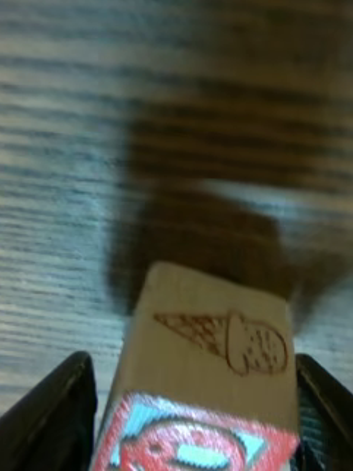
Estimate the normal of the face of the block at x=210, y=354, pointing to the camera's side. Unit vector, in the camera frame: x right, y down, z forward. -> [0.27, -0.74, -0.61]
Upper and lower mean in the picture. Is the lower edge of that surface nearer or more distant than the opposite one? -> Nearer.
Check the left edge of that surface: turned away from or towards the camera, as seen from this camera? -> Towards the camera.
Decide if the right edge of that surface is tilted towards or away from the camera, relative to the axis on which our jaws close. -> Away from the camera.
